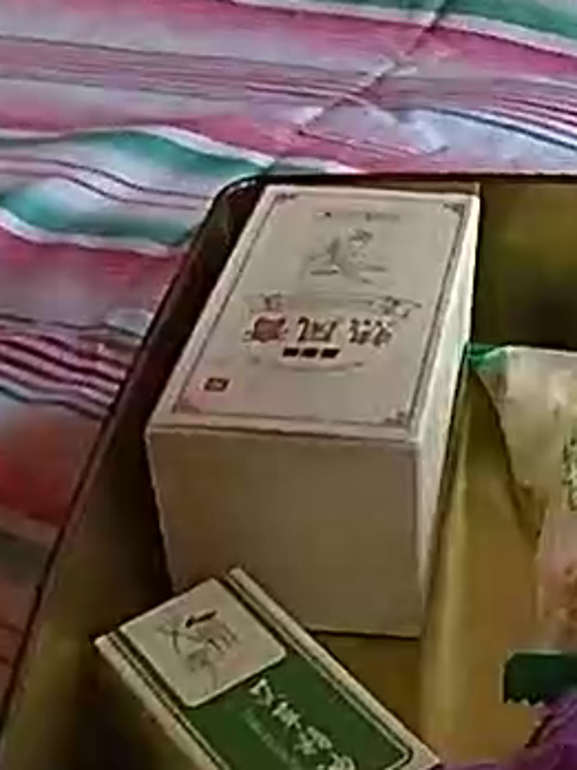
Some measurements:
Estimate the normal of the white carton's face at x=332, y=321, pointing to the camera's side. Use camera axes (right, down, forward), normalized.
x=-0.08, y=-0.82, z=-0.57
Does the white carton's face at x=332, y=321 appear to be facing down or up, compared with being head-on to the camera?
Up
